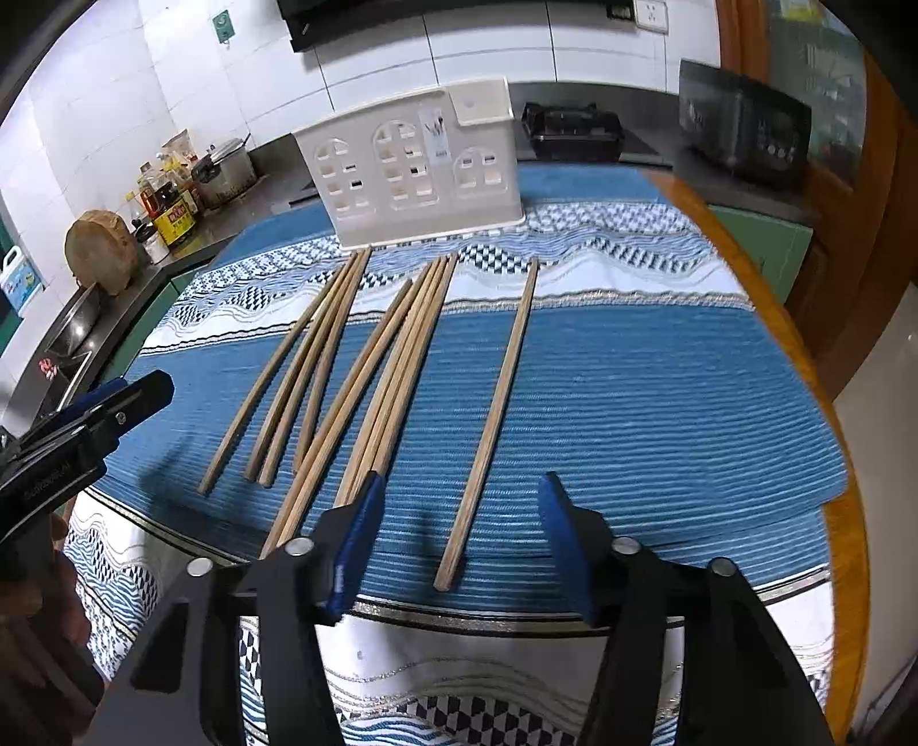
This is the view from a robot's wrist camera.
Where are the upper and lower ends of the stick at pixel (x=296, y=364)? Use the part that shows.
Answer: (x=356, y=254) and (x=248, y=480)
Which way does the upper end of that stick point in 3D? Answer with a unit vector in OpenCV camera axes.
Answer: [0.12, -0.78, 0.61]
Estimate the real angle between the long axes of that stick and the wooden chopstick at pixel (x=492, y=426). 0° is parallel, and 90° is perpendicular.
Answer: 10 degrees.
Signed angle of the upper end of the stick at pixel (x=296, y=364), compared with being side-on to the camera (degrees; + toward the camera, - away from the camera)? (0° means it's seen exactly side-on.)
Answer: -36
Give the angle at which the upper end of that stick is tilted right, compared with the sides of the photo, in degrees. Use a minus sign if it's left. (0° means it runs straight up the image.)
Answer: 25
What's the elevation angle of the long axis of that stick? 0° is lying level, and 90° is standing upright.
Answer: 1 degree.
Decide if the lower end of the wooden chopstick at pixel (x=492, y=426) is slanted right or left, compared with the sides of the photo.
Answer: Left.
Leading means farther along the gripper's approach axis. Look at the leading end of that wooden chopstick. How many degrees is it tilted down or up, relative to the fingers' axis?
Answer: 42 degrees up.
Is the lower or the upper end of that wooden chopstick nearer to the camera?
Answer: Lower.
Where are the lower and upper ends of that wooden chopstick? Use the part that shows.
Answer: (x=440, y=591) and (x=536, y=258)
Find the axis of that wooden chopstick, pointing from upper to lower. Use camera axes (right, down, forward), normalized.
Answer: [-0.29, 0.78, -0.56]
